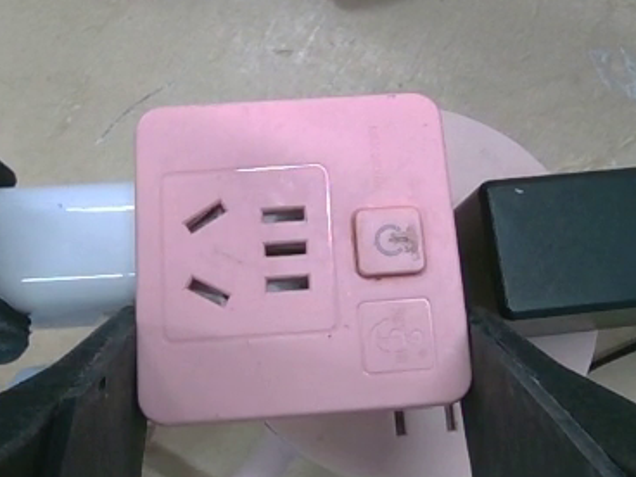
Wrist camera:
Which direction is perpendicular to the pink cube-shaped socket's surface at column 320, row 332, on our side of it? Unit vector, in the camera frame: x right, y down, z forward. x=0.02, y=-0.21, z=-0.98
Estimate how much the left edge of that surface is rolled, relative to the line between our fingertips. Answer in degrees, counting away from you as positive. -1
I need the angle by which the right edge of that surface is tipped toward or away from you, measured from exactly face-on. 1 degree away
